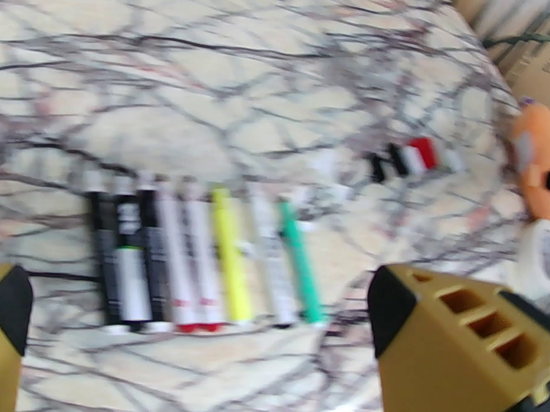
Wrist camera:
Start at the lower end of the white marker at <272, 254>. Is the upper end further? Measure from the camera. yes
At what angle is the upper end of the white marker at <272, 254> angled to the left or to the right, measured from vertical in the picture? left by 13 degrees
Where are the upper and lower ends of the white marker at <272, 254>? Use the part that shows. <254, 180> and <289, 327>
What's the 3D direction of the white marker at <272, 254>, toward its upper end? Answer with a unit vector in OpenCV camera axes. x=-0.25, y=-0.93, z=0.27
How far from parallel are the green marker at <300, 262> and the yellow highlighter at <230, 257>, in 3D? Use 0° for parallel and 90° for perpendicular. 3 degrees
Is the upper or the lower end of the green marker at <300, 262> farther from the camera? upper
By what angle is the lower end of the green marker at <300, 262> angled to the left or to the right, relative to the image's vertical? right by 16 degrees
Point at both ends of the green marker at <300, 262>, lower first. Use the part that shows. <318, 325> and <281, 198>
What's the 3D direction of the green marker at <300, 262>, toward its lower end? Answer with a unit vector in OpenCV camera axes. x=0.28, y=0.91, z=-0.31
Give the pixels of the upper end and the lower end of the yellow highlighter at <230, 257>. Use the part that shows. <218, 187> and <242, 324>
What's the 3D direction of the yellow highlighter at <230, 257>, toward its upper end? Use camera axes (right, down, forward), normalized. x=-0.22, y=-0.93, z=0.29
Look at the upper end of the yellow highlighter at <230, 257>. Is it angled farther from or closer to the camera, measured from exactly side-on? farther
